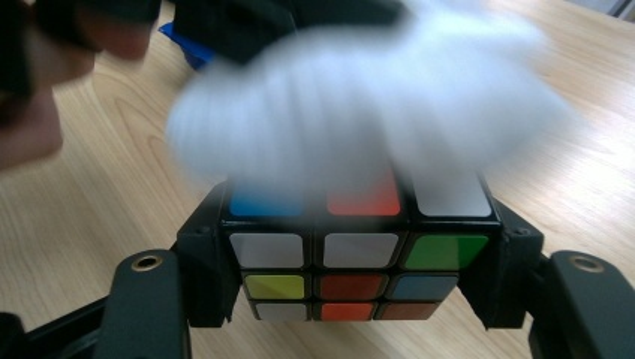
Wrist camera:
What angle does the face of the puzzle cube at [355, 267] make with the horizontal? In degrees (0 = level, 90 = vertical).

83 deg

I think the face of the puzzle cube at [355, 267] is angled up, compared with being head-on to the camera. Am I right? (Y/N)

N

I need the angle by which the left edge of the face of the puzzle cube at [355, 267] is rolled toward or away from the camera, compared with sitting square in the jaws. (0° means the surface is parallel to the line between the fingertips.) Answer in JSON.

{"direction": "none", "degrees": 0}

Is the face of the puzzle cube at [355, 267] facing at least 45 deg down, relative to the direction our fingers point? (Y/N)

N

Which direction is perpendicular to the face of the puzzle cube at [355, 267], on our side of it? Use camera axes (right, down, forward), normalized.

(0.01, 0.69, -0.72)

